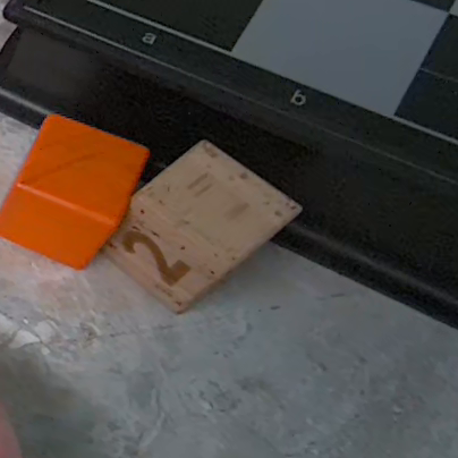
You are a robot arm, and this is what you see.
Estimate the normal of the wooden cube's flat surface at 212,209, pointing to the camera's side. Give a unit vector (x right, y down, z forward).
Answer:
x=0.41, y=-0.48, z=-0.78
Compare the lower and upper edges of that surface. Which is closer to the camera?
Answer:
lower
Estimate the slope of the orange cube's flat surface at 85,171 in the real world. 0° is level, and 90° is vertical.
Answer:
3 degrees
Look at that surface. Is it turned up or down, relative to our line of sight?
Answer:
up
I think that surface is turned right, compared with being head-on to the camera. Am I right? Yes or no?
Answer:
yes
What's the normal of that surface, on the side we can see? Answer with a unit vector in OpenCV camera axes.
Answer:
x=0.39, y=-0.44, z=-0.81
